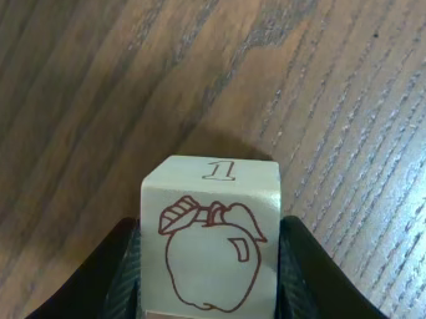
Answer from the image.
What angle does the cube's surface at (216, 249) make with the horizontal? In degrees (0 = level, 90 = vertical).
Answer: 1 degree.
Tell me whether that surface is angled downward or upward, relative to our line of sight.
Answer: Down.
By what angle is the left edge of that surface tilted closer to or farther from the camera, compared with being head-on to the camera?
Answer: Farther by 9 degrees.
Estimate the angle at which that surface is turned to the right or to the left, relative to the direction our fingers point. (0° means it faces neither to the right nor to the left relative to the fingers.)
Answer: Left by 11 degrees.
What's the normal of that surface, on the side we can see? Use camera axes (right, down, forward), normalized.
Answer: x=-0.15, y=0.19, z=-0.97
